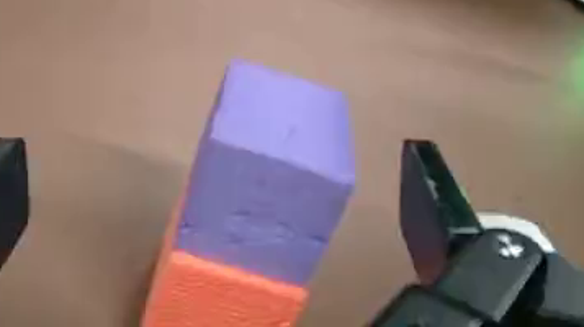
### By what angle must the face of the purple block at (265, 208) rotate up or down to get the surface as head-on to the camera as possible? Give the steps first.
Normal (right, down, forward): (-0.04, 0.64, -0.76)
Result: turn it 44 degrees up

